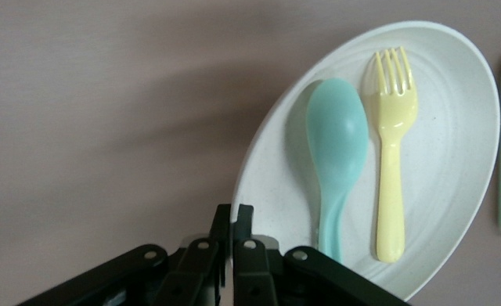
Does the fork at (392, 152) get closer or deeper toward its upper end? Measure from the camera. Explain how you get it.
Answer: Ends: upper (397, 47); lower (387, 262)
Axis, lower to upper (right, down, forward): [-0.13, -0.88, -0.46]
Result: closer
